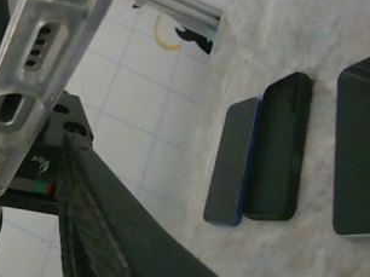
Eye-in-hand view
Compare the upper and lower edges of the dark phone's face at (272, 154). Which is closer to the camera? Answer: Lower
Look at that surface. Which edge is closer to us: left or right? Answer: Right
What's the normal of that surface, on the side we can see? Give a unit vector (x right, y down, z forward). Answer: (-0.87, -0.38, -0.33)
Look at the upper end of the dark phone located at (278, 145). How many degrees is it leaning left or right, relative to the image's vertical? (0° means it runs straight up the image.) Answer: 10° right
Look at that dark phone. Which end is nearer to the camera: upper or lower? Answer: Lower
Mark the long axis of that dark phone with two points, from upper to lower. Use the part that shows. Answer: (291, 71) and (264, 223)
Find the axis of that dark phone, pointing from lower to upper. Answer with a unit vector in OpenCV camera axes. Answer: (0.29, -0.91, 0.31)
